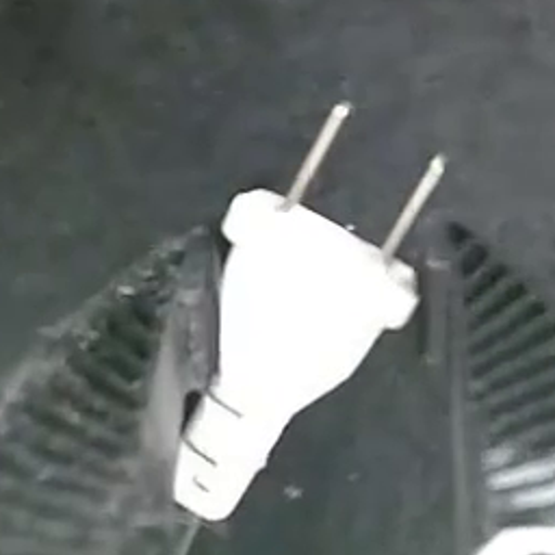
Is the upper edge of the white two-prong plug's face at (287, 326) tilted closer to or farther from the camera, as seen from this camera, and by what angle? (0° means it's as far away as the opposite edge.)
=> Closer by 17 degrees
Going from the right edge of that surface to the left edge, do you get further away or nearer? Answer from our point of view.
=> Further away
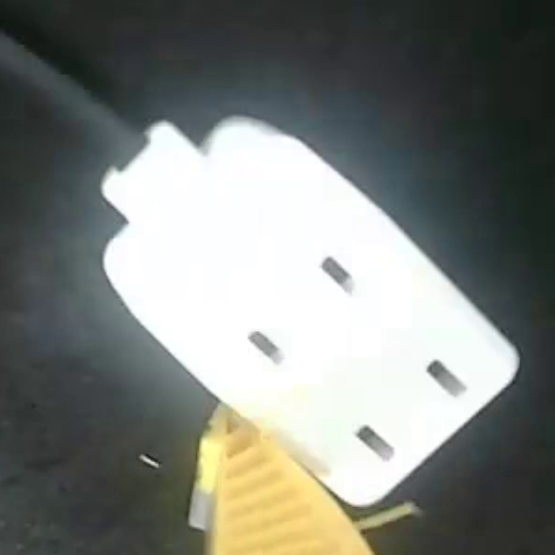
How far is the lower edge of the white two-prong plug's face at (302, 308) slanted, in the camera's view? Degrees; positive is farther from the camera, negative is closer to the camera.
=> 24
